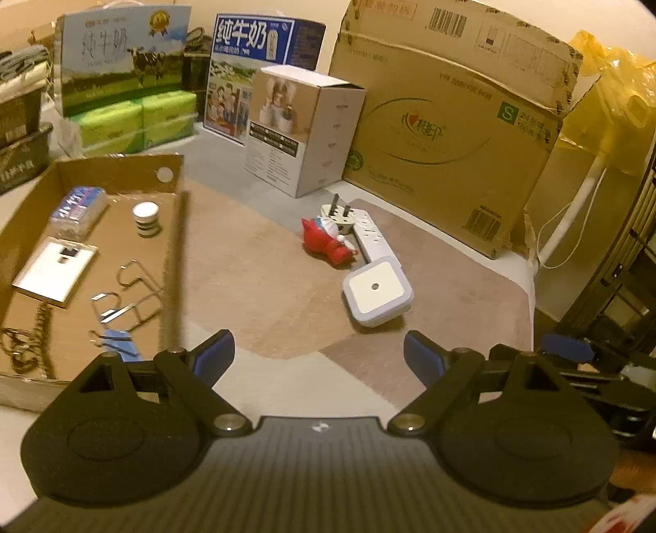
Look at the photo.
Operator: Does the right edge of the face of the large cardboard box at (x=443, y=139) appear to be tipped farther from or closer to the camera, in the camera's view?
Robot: Closer to the camera.
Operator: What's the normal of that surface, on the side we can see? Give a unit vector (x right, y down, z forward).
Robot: x=-0.52, y=0.47, z=-0.71
